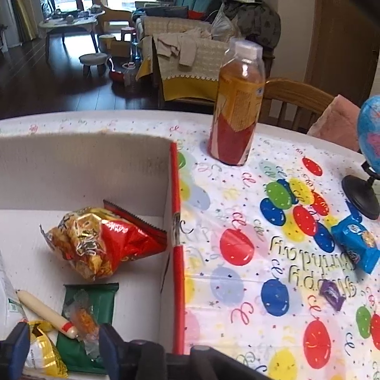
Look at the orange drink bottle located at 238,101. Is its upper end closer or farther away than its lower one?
closer
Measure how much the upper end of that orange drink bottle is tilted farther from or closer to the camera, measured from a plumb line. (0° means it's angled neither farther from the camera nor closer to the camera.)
farther from the camera by 8 degrees
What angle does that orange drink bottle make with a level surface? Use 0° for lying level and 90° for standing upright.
82 degrees
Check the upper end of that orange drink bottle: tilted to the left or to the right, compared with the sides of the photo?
to the right
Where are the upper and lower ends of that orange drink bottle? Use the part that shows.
246,39 and 225,164
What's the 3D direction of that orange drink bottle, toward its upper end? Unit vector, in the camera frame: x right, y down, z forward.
[0.20, -0.81, -0.55]
